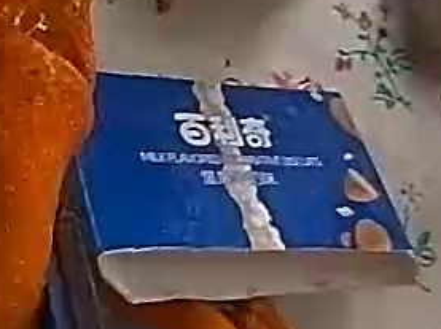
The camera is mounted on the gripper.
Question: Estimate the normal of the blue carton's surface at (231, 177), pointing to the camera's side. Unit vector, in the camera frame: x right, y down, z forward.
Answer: x=0.44, y=-0.60, z=-0.67

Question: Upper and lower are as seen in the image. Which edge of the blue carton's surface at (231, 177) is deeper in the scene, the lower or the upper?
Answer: the upper edge

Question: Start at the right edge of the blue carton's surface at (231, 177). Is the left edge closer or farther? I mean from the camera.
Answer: closer

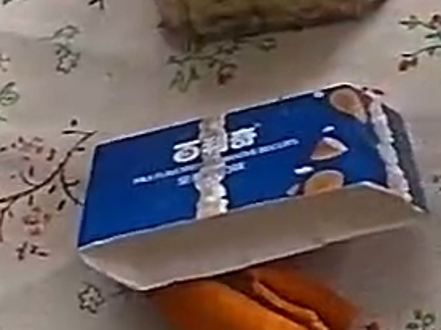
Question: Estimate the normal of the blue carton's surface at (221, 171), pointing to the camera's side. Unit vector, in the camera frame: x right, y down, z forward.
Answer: x=-0.30, y=-0.79, z=-0.54

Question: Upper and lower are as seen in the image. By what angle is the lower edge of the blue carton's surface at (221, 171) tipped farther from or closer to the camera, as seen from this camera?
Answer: 55 degrees closer to the camera

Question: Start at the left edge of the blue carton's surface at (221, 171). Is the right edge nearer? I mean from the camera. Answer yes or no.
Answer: yes

